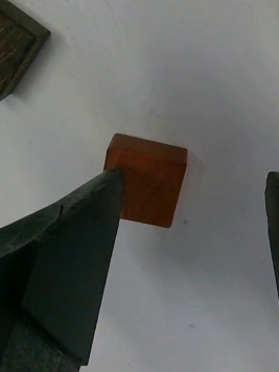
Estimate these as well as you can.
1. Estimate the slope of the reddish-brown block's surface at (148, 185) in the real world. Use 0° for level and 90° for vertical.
3°
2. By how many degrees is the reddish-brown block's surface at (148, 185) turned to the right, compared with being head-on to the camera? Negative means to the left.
-5
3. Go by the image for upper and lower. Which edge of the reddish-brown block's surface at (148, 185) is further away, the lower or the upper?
lower
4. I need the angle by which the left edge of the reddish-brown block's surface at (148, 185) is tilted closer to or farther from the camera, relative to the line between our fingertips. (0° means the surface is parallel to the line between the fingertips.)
3° closer
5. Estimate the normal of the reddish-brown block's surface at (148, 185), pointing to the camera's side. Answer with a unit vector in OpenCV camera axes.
x=-0.10, y=0.45, z=-0.89
